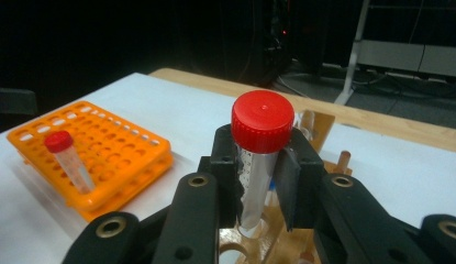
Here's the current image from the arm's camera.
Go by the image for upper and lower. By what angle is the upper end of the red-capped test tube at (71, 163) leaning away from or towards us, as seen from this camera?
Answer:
Towards by 39 degrees
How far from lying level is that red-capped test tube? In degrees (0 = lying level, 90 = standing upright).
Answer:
84 degrees
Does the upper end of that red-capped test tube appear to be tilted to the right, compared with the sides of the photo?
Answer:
No
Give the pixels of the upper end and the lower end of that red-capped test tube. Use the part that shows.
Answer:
(53, 133) and (88, 192)
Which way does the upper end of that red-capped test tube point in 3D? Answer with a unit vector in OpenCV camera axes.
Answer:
(0.01, -0.77, -0.64)
